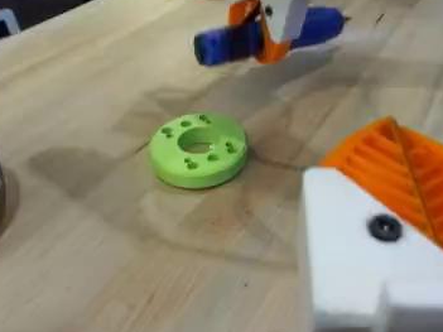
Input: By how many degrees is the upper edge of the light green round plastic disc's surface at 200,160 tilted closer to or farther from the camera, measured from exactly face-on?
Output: 47° farther from the camera
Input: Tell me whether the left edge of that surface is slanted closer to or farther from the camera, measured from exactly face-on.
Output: Farther from the camera
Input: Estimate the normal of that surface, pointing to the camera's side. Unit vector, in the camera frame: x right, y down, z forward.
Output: [-0.08, -0.73, -0.68]
